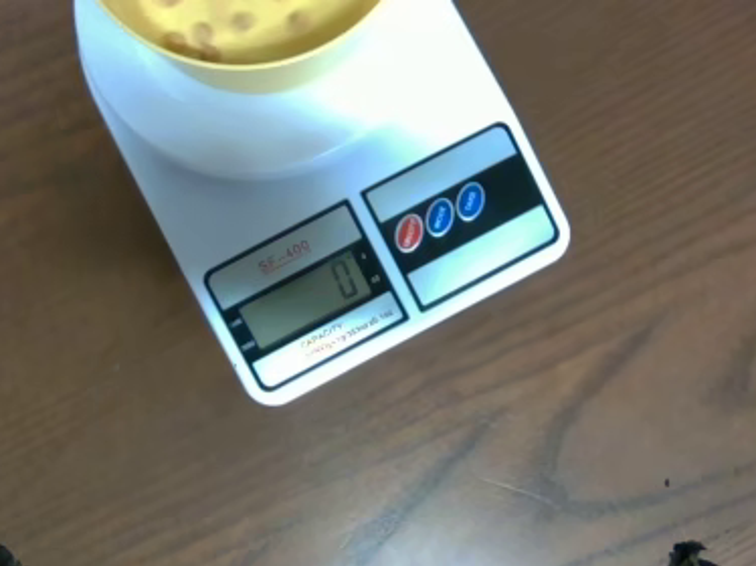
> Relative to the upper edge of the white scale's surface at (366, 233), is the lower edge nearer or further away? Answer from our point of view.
nearer
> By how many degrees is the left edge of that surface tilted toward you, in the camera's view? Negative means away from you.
5
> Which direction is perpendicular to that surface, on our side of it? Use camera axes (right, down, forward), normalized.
x=0.10, y=-0.09, z=-0.99
